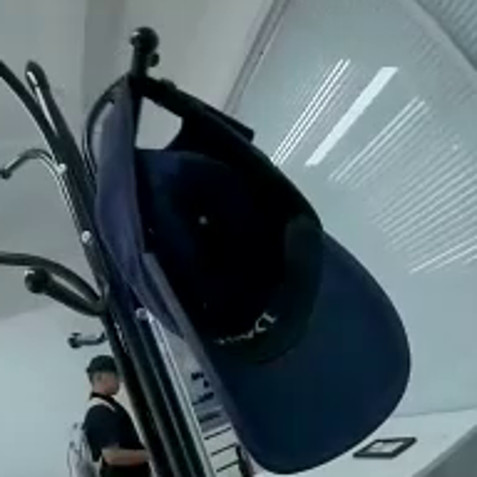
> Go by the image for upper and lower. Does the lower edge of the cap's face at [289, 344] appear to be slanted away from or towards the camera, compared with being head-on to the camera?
towards the camera
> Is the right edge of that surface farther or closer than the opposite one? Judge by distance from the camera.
farther
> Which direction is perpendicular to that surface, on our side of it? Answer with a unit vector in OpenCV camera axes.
[0.19, -0.49, -0.85]
